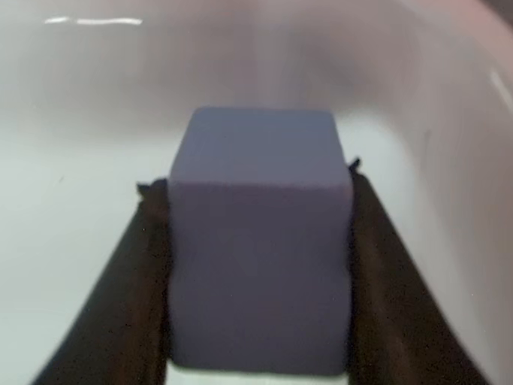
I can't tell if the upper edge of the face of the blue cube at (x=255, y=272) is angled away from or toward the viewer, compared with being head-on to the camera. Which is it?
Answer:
toward
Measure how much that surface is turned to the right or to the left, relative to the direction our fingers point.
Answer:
0°
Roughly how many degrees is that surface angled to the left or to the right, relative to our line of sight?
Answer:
0°
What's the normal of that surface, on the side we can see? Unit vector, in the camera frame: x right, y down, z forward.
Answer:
(0.01, 0.41, -0.91)
